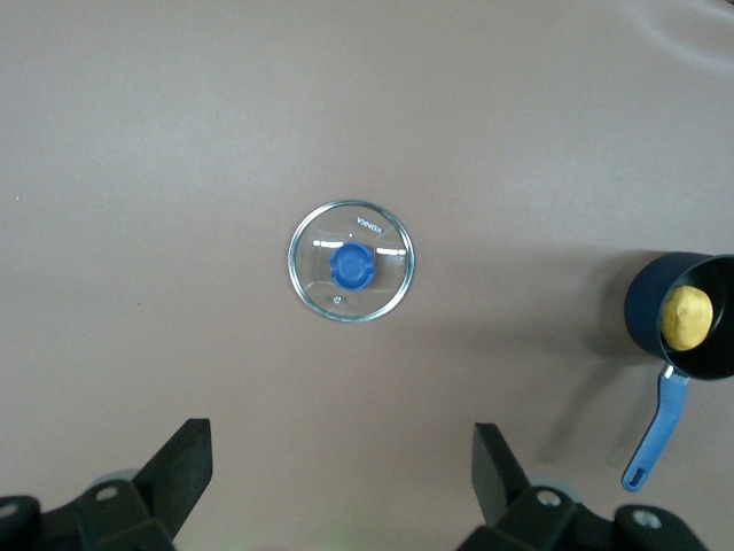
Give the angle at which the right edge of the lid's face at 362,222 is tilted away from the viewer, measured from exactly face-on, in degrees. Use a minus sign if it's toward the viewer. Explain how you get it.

Normal (right, down, forward): [0.04, 0.15, -0.99]
Result: 2

